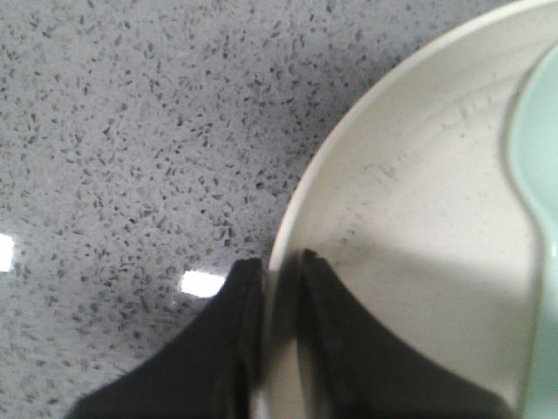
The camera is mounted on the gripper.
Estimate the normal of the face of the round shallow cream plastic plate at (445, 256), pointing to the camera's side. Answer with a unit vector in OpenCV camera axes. x=-0.09, y=0.04, z=-1.00
